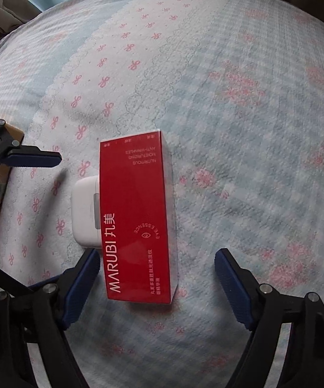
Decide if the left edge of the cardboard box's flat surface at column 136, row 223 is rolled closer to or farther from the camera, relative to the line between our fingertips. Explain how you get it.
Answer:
Normal (right, down, forward): x=-0.20, y=-0.11, z=-0.97
Line between the fingertips: x=1.00, y=0.00, z=0.03
Result: Farther.
